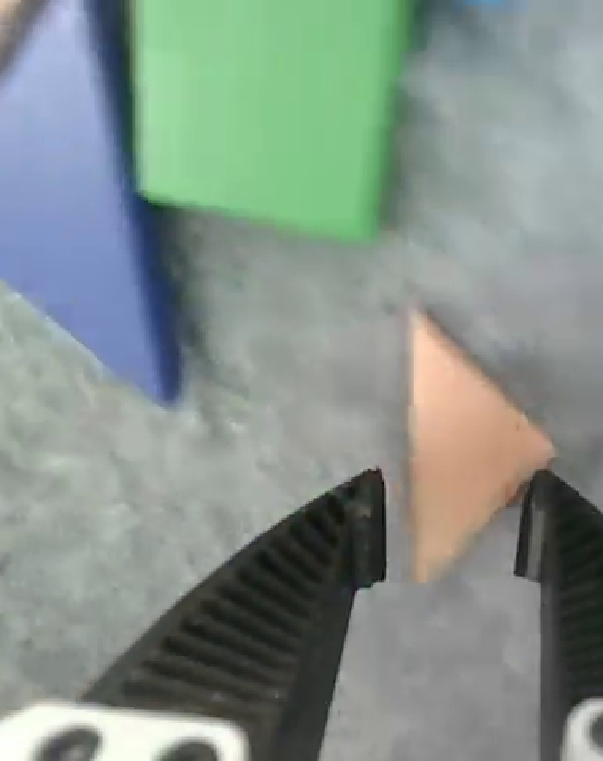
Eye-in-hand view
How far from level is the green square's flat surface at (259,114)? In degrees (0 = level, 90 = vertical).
2°
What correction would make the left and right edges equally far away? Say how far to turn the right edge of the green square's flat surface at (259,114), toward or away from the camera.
turn it 15° away from the camera
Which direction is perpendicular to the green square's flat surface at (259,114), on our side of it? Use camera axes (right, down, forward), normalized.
(-0.21, 0.43, -0.88)
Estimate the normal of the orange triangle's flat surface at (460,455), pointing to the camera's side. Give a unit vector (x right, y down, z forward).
(-0.19, 0.42, -0.89)
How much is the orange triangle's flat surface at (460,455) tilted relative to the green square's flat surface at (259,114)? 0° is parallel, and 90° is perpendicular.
1°
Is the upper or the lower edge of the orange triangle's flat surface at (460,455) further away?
lower
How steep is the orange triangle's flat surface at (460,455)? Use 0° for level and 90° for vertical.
2°
